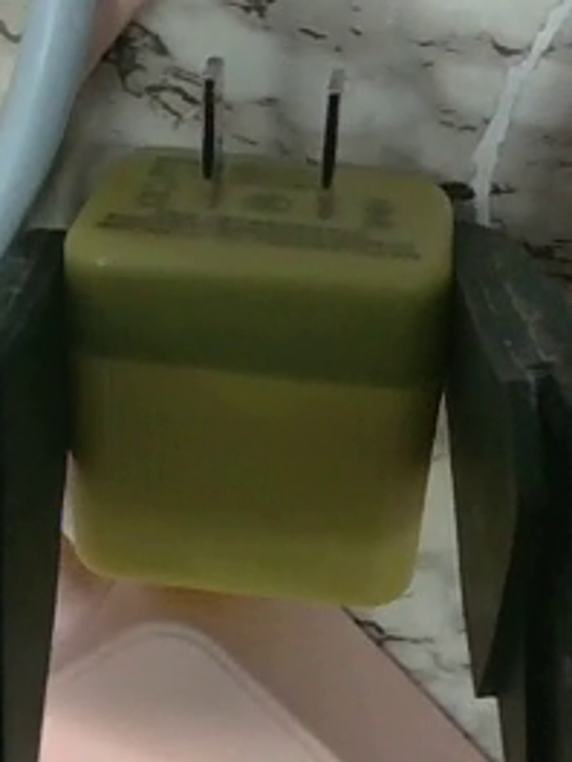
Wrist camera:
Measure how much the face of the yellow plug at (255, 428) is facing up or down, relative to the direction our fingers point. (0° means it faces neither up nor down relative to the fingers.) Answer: up by 31 deg
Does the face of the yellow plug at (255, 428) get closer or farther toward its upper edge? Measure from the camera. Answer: closer
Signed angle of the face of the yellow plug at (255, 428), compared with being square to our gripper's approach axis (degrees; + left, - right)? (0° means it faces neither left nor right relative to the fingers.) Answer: 5
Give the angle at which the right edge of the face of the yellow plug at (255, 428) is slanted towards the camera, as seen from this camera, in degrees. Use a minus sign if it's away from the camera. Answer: 8
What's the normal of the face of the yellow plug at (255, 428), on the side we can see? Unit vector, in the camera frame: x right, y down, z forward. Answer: [-0.09, 0.53, -0.85]
